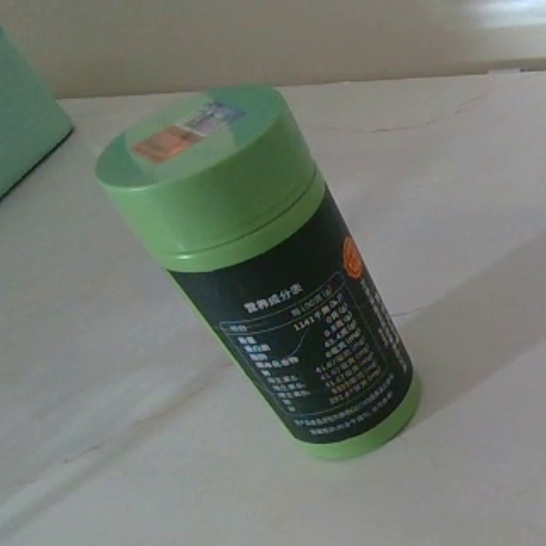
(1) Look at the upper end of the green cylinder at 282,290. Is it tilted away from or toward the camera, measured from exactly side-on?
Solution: toward
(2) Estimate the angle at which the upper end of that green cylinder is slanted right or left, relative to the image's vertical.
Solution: 32° left
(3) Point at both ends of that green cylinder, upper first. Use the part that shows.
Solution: 168,105 and 379,446
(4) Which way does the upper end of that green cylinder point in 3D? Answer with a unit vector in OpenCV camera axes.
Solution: x=-0.44, y=-0.77, z=-0.47
